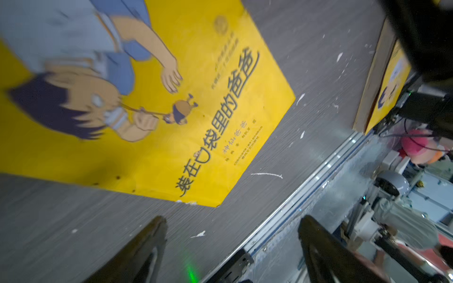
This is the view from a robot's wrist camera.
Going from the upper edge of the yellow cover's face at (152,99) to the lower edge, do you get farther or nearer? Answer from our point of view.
farther
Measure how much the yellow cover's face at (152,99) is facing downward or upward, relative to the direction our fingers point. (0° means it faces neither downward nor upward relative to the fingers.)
downward by 5 degrees
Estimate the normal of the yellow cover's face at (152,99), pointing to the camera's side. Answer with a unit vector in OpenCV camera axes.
x=0.48, y=0.48, z=-0.74
